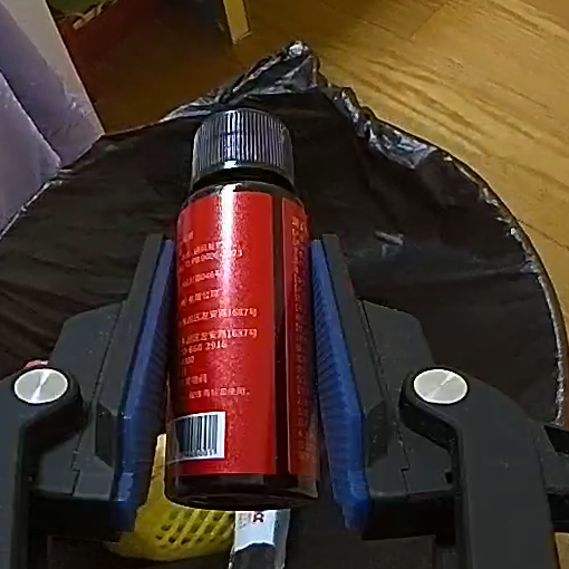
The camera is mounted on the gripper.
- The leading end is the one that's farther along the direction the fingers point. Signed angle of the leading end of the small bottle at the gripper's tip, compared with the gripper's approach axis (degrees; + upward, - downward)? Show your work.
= Ends: upper (237, 108); lower (243, 509)
Axis, lower to upper (right, down, forward): (-0.05, -0.91, 0.41)
Fingers: (-0.05, -0.52, 0.85)
Result: 34
